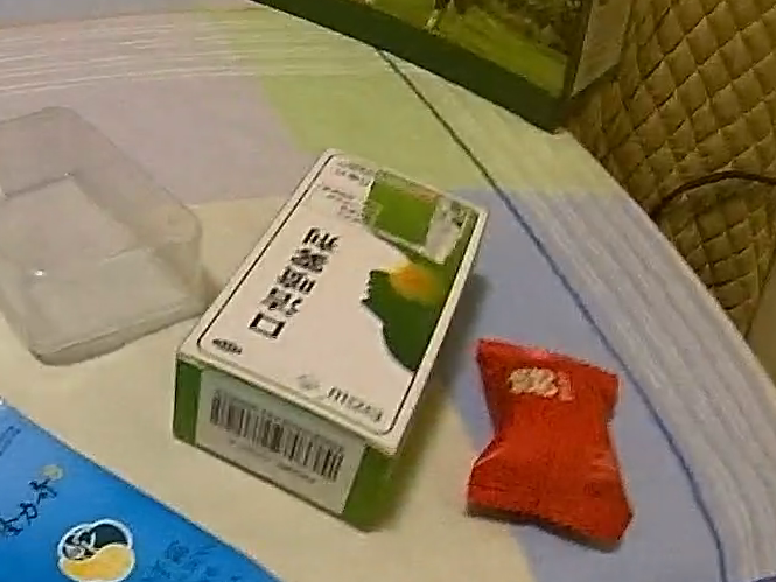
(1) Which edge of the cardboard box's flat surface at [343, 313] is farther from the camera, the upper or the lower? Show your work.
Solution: Normal (right, down, forward): x=0.24, y=-0.76, z=-0.61
Result: upper
